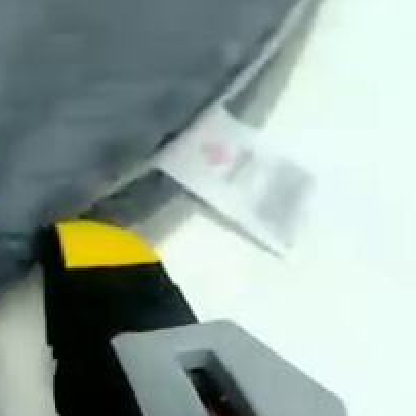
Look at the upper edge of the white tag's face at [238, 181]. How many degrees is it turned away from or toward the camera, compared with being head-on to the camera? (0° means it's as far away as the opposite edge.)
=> away by 28°
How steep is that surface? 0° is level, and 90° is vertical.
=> 3°
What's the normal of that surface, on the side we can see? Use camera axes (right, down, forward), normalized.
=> x=0.09, y=-0.41, z=-0.91
